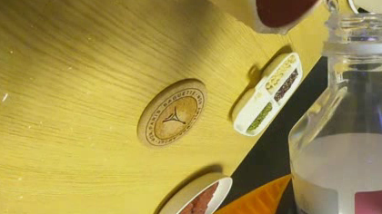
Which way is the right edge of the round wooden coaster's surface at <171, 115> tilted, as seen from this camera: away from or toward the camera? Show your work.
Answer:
Normal (right, down, forward): x=0.71, y=0.50, z=-0.50
Result: Away
